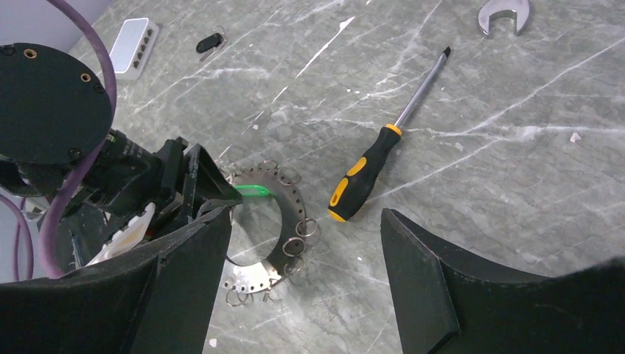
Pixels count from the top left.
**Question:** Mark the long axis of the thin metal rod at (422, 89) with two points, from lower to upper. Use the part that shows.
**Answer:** (397, 126) and (449, 48)

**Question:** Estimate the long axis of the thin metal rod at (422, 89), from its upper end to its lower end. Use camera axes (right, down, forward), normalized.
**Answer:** [-0.56, 0.83, -0.05]

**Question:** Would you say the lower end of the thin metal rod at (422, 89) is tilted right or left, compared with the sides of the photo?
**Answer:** left

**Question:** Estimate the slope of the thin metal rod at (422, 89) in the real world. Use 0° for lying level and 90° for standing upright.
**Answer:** 3°

